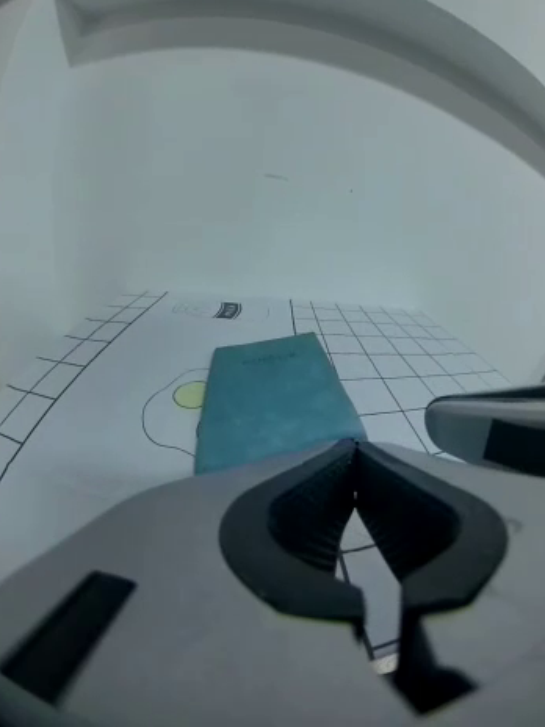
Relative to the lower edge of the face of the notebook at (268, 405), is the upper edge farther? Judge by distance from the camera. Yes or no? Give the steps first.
Normal (right, down, forward): x=-0.16, y=-0.79, z=-0.59
Result: Yes
